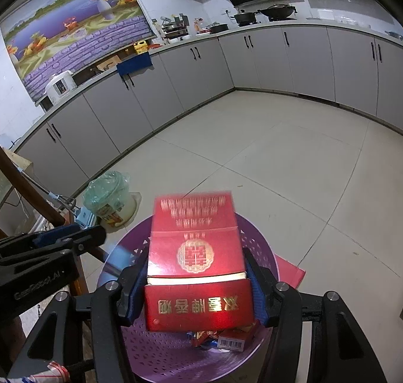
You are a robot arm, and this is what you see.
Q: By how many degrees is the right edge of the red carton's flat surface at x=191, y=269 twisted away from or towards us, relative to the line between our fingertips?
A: 1° towards
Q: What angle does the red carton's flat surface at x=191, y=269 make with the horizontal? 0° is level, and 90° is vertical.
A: 19°
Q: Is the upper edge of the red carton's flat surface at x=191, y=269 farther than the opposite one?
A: Yes
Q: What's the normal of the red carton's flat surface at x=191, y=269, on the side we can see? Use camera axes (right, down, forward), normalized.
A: [0.01, -0.66, -0.75]
